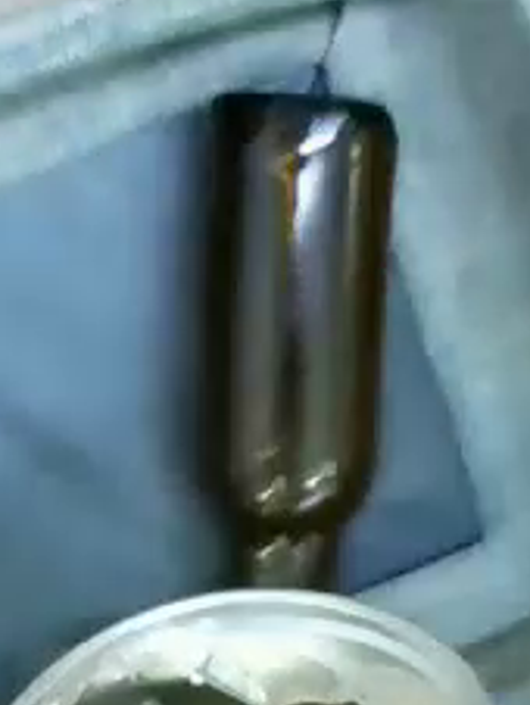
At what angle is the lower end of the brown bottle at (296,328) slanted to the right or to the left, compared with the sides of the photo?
left by 1 deg

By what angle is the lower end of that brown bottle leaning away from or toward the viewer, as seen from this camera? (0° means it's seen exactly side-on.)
away by 7 deg

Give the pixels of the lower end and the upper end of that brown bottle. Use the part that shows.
(287,586) and (297,69)

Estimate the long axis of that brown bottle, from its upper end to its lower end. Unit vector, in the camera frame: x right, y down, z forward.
[-0.02, 0.99, 0.13]

